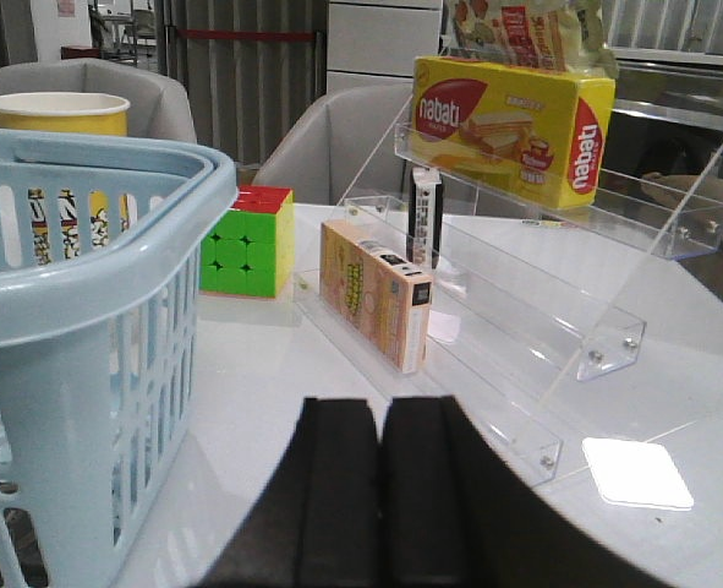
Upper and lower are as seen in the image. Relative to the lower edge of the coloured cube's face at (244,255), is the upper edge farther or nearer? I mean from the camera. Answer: Nearer
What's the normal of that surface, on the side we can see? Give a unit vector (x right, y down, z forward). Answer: (-0.07, 0.44, -0.90)
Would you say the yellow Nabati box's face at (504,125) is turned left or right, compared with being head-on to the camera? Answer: Left
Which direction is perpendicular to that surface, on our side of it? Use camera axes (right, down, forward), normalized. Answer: (-0.87, 0.21, -0.45)
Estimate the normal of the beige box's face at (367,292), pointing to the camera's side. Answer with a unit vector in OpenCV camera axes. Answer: (-0.87, 0.16, -0.47)
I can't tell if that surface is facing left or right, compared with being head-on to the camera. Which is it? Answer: Left
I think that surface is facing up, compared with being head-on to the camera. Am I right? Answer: No
